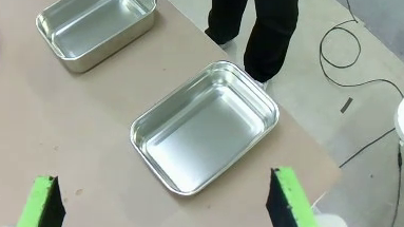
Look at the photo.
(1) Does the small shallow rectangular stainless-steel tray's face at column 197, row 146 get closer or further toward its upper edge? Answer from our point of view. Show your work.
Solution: Normal (right, down, forward): [0.03, -0.41, -0.91]
Result: Further
